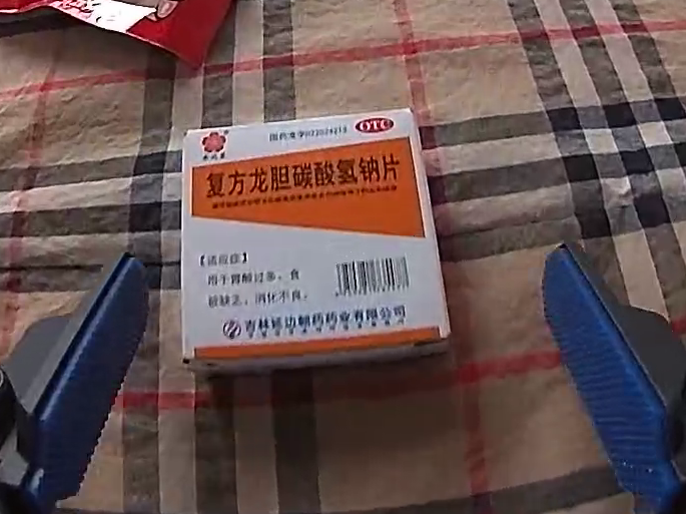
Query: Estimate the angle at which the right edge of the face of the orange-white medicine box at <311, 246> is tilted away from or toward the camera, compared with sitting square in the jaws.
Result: Toward by 3°.
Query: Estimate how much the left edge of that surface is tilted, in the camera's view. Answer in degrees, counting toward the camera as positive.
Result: -6
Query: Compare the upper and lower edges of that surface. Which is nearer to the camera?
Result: Lower.
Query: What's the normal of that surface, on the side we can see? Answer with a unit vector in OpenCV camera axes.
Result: [-0.05, -0.27, -0.96]
